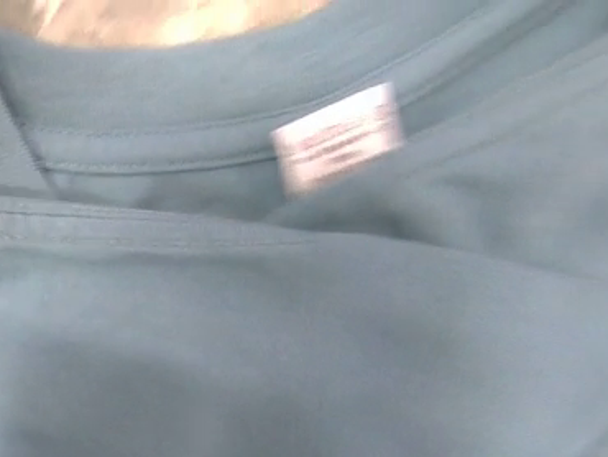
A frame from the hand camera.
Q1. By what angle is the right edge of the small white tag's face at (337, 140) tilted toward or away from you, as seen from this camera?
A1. away from me by 16 degrees

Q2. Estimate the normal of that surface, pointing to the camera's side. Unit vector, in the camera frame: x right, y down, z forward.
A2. (0.23, 0.04, -0.97)

